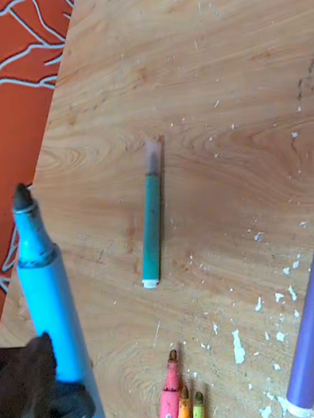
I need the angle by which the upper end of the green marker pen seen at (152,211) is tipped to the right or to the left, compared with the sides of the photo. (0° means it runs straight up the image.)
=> 1 deg to the right
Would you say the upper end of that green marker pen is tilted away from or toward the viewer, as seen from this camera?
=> away from the viewer
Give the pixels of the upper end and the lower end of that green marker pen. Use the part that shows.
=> (154,140) and (150,288)
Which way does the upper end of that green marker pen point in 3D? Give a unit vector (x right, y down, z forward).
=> (0.01, -0.97, 0.25)
